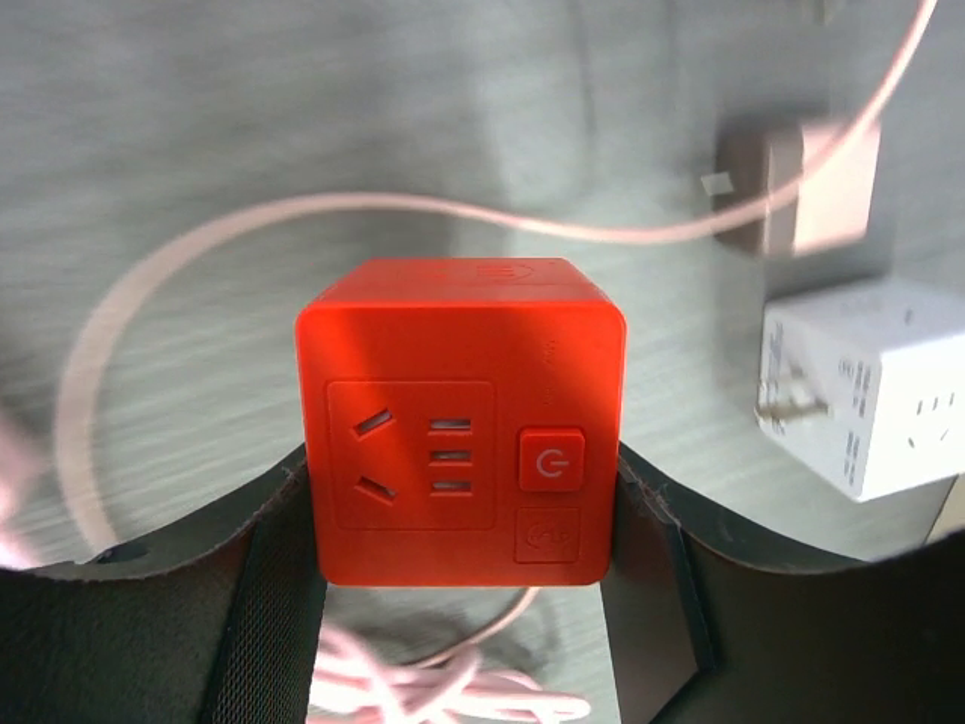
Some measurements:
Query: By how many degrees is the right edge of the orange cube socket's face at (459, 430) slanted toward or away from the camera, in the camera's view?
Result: 2° toward
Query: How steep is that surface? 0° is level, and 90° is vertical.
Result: 14°
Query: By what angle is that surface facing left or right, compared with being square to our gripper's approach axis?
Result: 0°
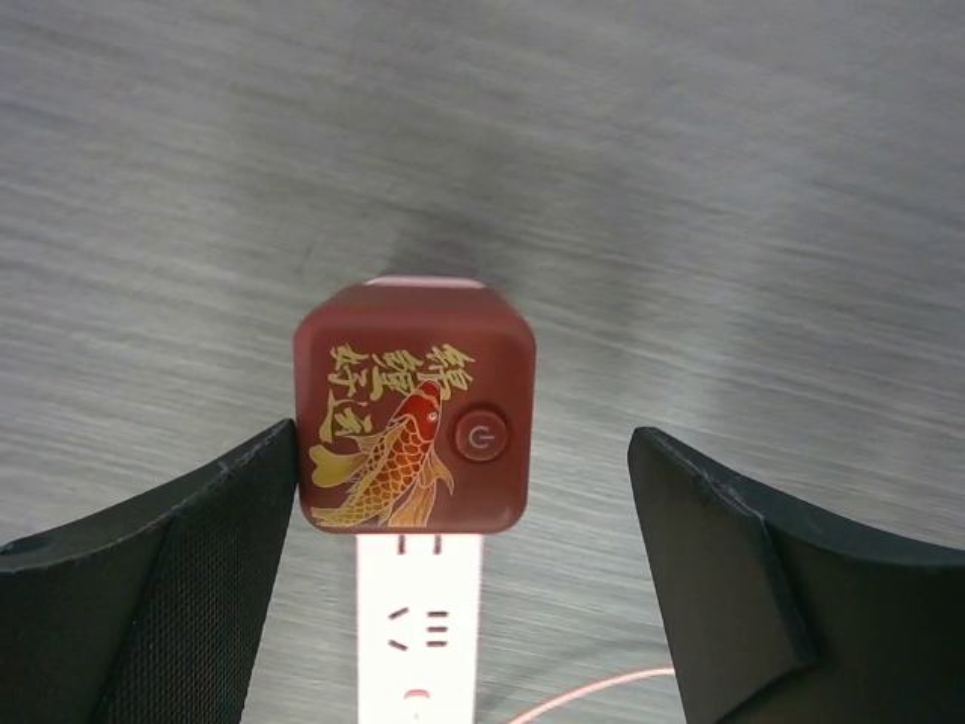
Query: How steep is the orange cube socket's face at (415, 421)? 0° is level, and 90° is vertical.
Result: 5°
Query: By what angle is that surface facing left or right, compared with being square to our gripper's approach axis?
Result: 7° right
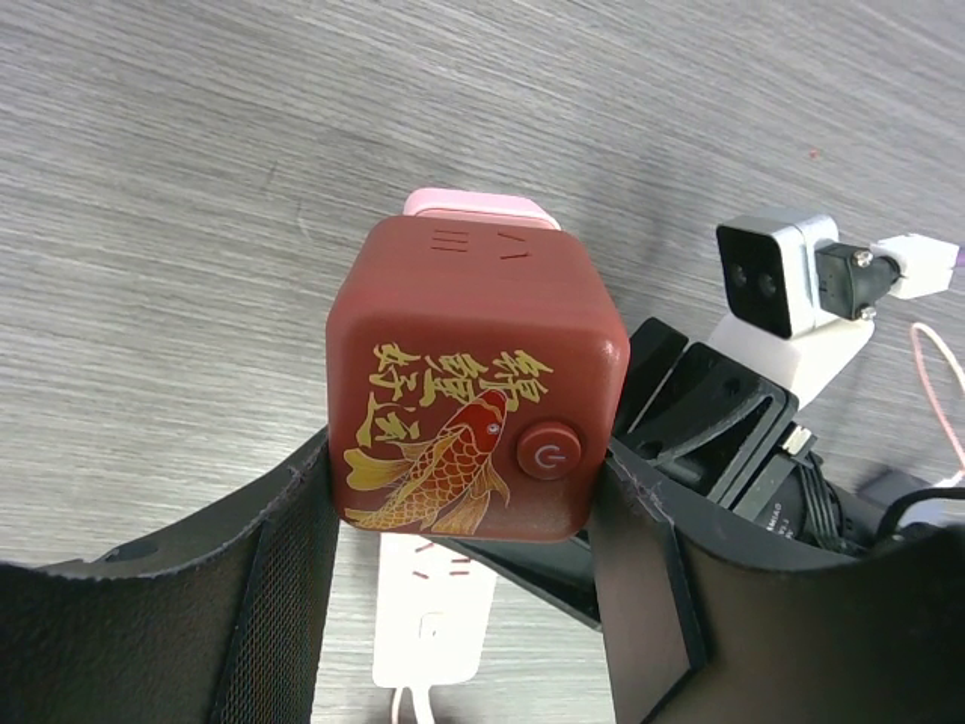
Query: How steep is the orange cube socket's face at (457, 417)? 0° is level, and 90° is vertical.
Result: 20°
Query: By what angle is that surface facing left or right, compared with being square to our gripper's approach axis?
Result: 0°
